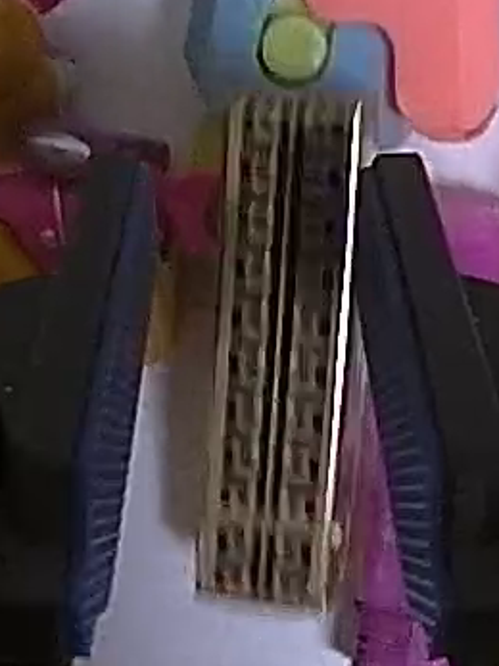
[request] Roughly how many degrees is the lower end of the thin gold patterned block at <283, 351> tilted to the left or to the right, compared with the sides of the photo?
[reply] to the left by 2°
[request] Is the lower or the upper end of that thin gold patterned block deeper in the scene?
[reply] the lower end
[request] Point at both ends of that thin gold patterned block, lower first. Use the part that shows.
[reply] <273, 612> and <291, 87>
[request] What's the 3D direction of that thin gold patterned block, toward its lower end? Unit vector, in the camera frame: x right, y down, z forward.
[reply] x=-0.03, y=0.98, z=0.19
